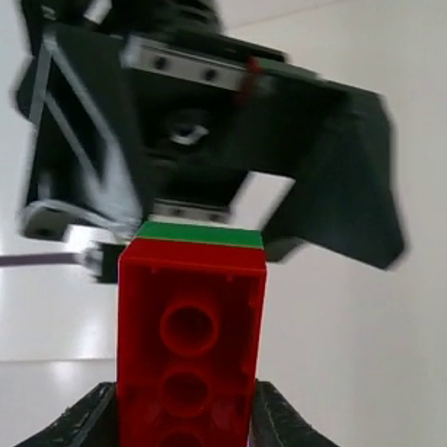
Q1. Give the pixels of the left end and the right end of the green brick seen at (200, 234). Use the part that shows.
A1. (136, 229) and (263, 240)

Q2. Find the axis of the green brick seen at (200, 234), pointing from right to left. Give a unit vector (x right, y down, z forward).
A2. [-1.00, -0.09, 0.04]

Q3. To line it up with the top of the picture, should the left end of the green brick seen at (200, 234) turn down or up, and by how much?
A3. turn it down by 5°

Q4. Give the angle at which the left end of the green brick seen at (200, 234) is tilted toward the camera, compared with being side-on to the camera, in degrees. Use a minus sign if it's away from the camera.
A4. -4

